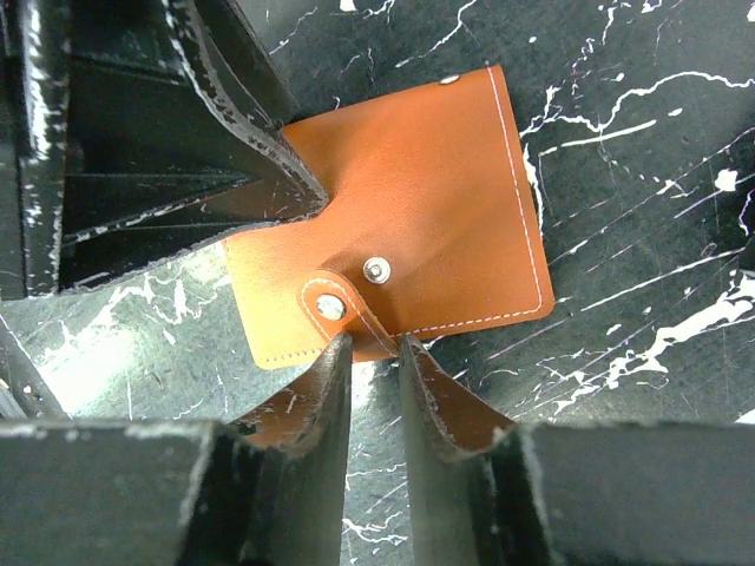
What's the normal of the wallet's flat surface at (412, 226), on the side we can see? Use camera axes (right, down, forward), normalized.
x=-0.24, y=0.05, z=-0.97

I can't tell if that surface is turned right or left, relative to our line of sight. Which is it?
Left.

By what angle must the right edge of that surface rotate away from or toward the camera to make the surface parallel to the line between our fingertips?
Turn it 13° away from the camera.

